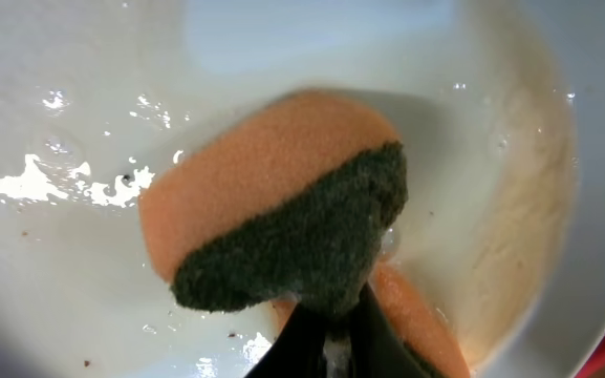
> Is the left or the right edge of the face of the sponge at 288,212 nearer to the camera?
Right.
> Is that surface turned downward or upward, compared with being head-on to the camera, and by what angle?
13° up.
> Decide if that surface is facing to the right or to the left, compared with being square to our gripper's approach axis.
Left.
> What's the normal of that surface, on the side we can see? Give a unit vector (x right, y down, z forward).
[-0.29, -0.28, -0.91]
